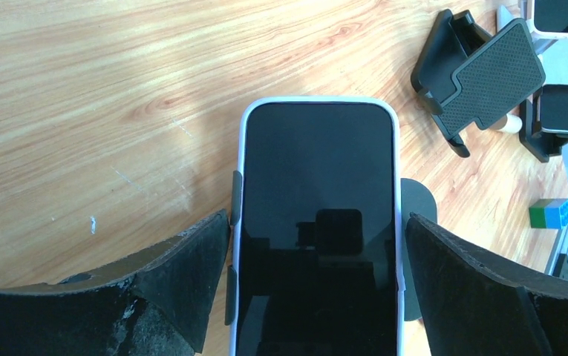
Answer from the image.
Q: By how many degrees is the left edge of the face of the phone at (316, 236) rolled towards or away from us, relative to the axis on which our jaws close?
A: Towards us by 1 degree.
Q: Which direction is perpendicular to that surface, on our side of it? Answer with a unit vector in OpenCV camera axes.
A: (-0.08, -0.14, -0.99)
